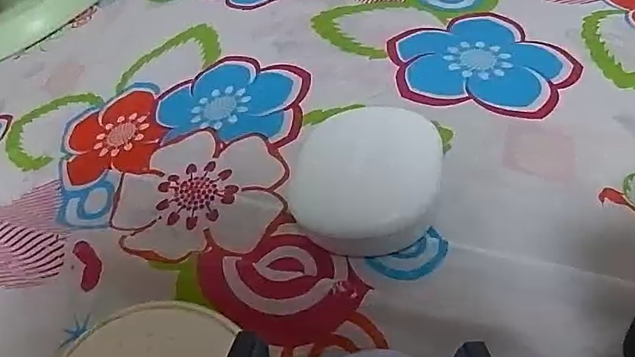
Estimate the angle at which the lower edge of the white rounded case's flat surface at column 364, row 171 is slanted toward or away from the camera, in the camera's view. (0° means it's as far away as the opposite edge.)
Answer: Toward by 41°.
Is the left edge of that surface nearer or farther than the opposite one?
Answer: Farther.
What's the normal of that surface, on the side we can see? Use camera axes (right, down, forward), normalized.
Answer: x=-0.21, y=-0.63, z=-0.74
